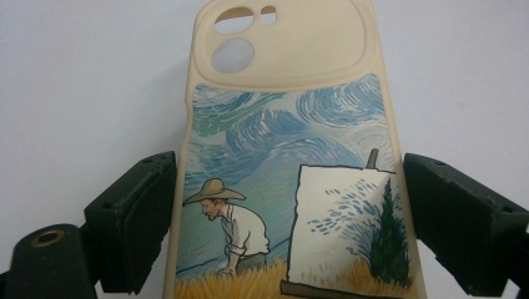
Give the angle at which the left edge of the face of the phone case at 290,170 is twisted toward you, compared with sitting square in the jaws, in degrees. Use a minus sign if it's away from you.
-1
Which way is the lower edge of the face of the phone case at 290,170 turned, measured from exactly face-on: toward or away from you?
Toward
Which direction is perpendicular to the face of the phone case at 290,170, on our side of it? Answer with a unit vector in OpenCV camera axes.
x=-0.02, y=-0.37, z=-0.93
